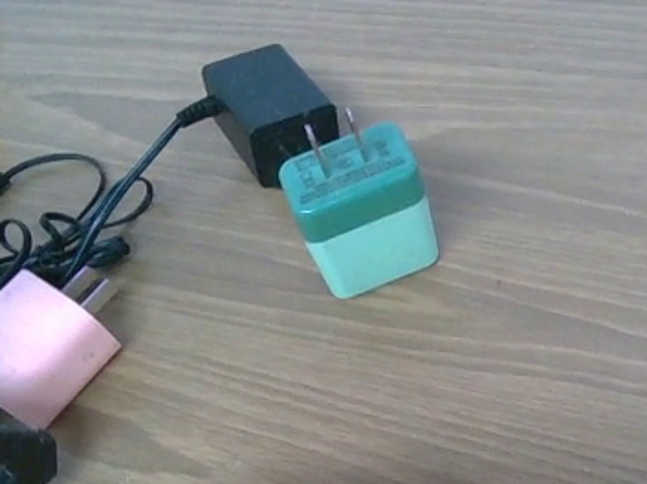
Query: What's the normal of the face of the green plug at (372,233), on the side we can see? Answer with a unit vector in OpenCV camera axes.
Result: [0.26, 0.66, -0.70]
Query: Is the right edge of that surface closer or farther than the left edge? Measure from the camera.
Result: Farther
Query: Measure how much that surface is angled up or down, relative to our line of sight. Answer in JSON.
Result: {"direction": "down", "degrees": 43}
